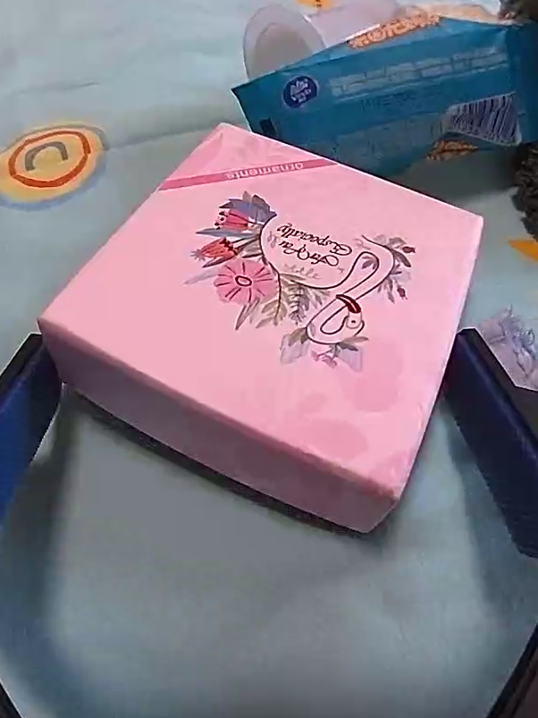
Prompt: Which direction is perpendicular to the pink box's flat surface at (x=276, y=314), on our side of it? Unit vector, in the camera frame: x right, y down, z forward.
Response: x=0.06, y=-0.48, z=-0.88

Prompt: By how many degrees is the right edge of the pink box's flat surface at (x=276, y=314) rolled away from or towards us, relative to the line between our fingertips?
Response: 1° away

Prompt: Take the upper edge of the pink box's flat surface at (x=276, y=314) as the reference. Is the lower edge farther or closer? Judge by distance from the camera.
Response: Closer

